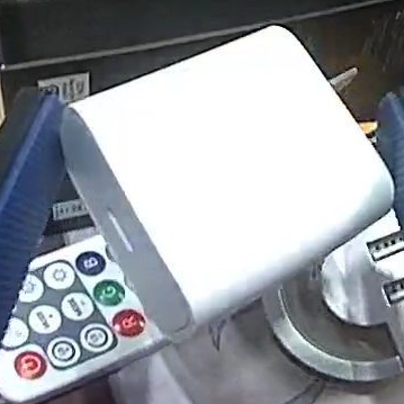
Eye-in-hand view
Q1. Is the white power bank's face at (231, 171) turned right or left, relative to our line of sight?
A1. Right.

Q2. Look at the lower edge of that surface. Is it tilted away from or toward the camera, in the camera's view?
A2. Toward.

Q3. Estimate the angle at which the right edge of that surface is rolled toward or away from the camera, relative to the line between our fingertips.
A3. 13° away.

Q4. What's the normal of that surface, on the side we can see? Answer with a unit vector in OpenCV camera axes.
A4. (0.21, -0.26, -0.94)

